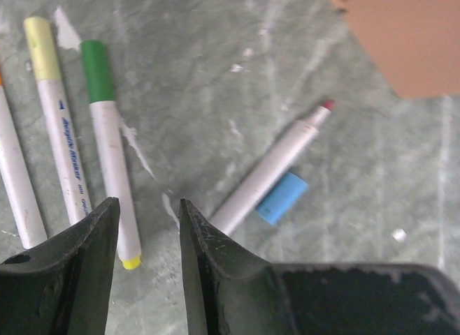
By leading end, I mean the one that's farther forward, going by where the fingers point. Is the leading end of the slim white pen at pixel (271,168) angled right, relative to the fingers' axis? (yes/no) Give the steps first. Ends: upper (330,99); lower (218,229)
Axis, lower to upper (right, down, forward): x=0.64, y=-0.77, z=0.02
Fingers: x=-0.13, y=-0.77, z=0.62
Result: yes
